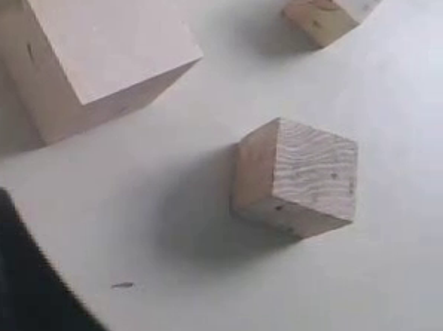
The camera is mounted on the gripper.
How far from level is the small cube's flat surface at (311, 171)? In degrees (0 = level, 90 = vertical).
1 deg
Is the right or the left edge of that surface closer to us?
left
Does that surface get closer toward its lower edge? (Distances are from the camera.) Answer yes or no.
yes
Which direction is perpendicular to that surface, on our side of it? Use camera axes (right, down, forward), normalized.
[0.43, -0.26, -0.86]
